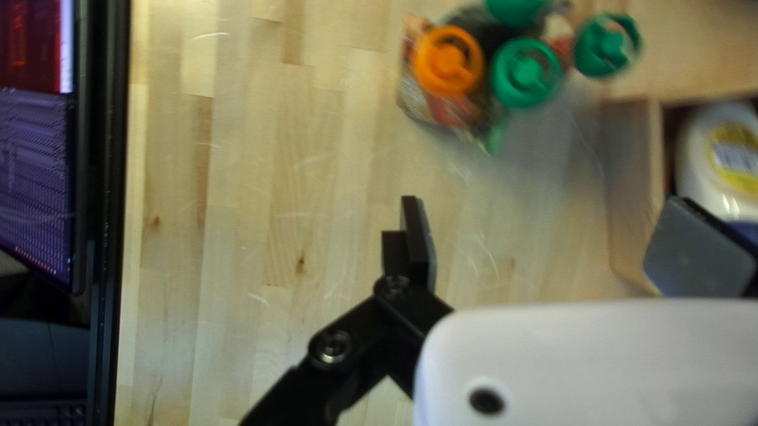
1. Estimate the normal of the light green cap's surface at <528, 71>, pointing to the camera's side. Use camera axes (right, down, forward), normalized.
(-0.08, 0.10, -0.99)
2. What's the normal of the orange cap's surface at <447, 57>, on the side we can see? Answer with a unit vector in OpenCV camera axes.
(0.00, 0.22, -0.98)
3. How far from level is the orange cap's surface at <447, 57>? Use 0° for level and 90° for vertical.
3 degrees
